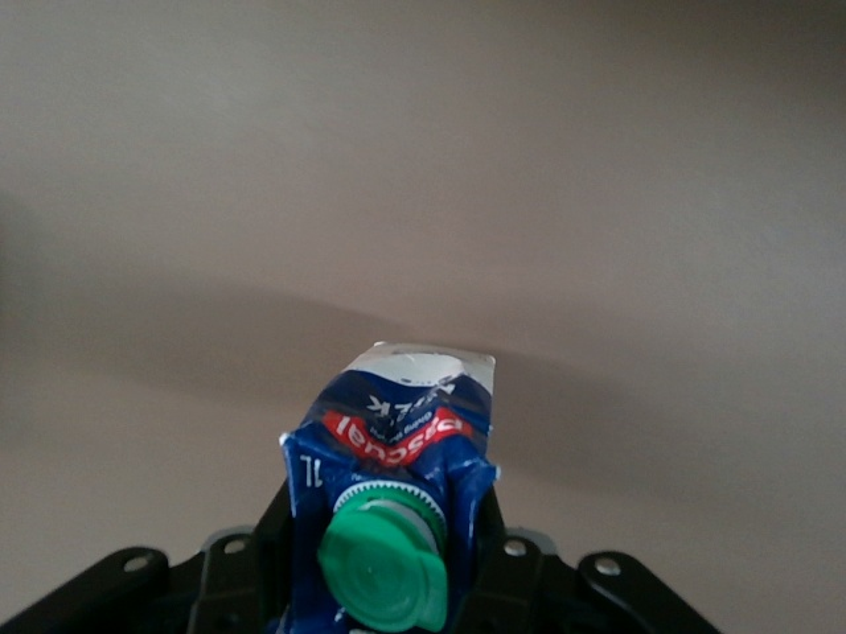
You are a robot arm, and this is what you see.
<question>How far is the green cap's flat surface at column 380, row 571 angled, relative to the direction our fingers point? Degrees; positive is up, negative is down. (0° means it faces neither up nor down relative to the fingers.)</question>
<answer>-2</answer>
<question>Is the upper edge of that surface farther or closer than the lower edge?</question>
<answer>closer</answer>
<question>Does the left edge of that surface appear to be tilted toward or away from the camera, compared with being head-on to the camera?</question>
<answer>away</answer>
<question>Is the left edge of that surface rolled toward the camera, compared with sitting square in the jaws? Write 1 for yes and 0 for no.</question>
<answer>0</answer>
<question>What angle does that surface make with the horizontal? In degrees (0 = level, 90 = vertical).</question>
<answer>14 degrees</answer>
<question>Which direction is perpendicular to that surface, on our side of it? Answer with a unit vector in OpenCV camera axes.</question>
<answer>x=-0.25, y=0.14, z=-0.96</answer>
